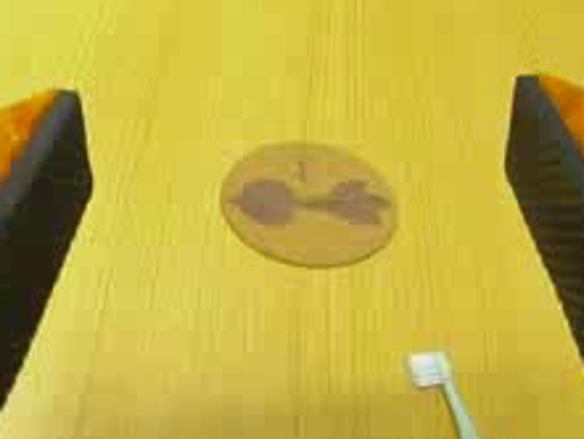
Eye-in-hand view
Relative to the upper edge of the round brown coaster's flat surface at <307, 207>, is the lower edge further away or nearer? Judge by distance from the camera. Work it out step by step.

Normal (right, down, forward): (0.23, -0.49, -0.84)
Result: nearer

